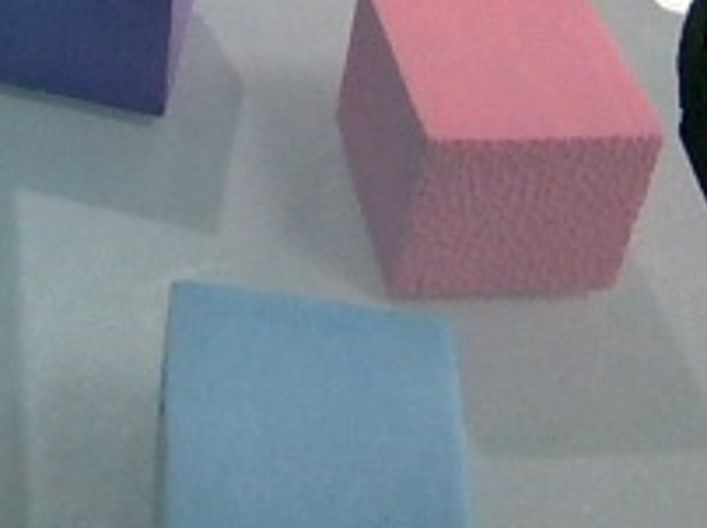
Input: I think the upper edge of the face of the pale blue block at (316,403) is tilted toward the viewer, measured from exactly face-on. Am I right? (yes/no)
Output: no
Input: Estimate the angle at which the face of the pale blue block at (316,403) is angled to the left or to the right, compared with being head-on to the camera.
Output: 10 degrees to the right
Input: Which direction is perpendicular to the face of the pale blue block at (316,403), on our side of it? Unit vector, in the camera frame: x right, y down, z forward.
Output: x=0.16, y=-0.62, z=-0.77
